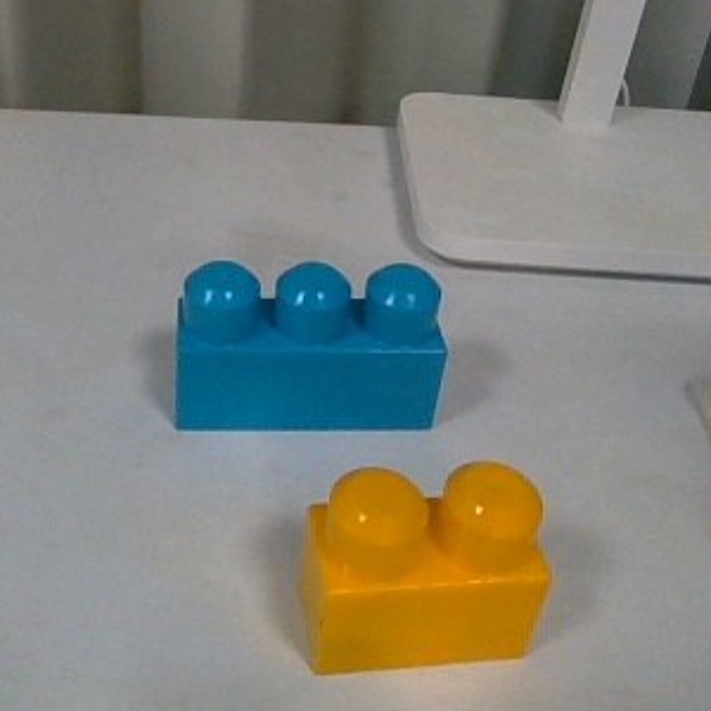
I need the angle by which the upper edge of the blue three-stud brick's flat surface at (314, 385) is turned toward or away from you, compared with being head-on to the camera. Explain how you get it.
Normal (right, down, forward): x=0.12, y=0.65, z=-0.75
Result: Toward by 42 degrees.
